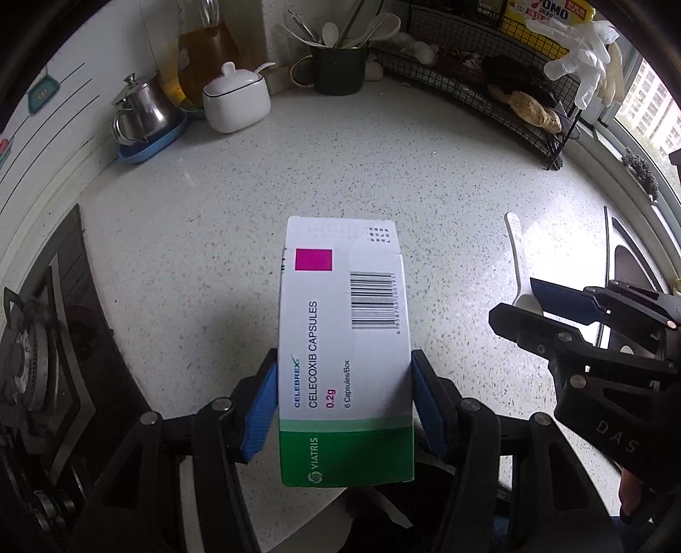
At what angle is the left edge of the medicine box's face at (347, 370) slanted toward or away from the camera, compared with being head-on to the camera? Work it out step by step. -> Normal (right, down, forward): x=0.06, y=-0.39, z=-0.92
Result: 5° toward
